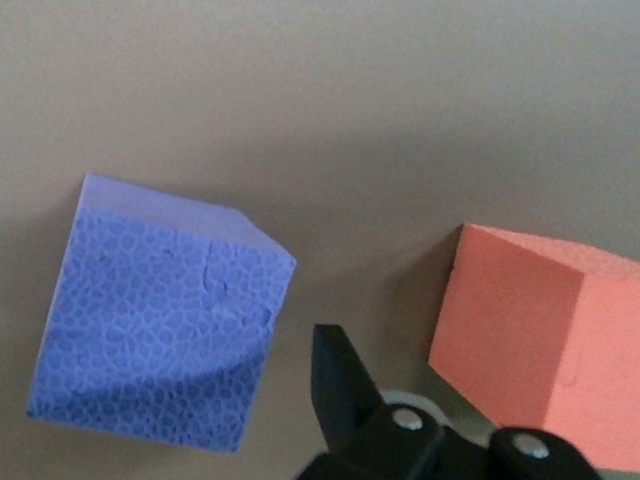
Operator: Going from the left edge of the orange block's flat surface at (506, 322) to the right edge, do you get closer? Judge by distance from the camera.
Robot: Yes
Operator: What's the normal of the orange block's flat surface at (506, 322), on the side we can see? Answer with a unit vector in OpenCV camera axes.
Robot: [-0.89, -0.15, -0.42]
